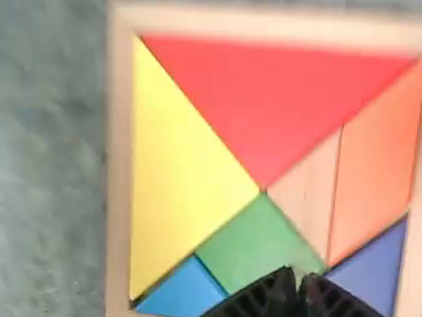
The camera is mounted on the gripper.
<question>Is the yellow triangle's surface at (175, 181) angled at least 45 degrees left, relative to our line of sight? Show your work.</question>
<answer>Normal (right, down, forward): (-0.42, 0.11, -0.90)
Result: Nope.</answer>
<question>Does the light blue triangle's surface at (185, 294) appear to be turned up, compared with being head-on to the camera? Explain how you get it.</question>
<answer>Normal (right, down, forward): (-0.40, 0.13, -0.91)
Result: Nope.</answer>
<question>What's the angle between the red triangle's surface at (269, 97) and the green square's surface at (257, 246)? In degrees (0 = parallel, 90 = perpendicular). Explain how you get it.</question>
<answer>Normal (right, down, forward): (-0.42, 0.09, -0.90)
Other normal: (-0.43, 0.11, -0.90)
Result: 1 degree.</answer>
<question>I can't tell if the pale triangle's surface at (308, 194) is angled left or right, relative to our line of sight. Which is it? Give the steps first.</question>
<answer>Normal (right, down, forward): (-0.42, 0.11, -0.90)
Result: Left.</answer>
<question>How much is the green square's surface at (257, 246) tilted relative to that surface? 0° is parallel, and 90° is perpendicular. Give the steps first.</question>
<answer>Normal (right, down, forward): (-0.43, 0.11, -0.90)
Other normal: (-0.42, 0.11, -0.90)
Result: 1 degree.</answer>
